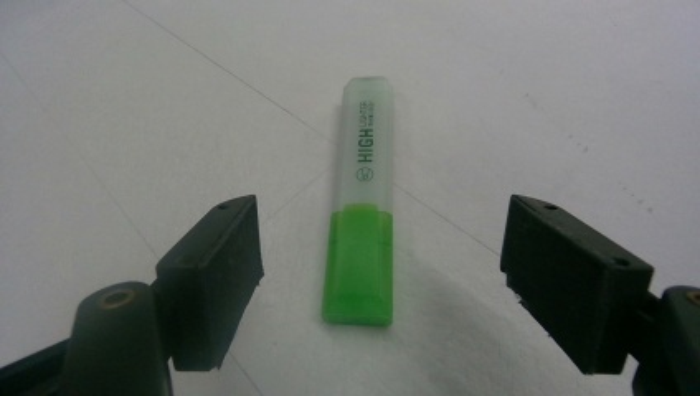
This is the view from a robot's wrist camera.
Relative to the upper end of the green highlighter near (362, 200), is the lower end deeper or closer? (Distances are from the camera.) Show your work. Ends: lower (356, 324); upper (367, 77)
Axis, upper to lower (right, down, forward): [-0.05, 0.82, -0.56]
Result: closer
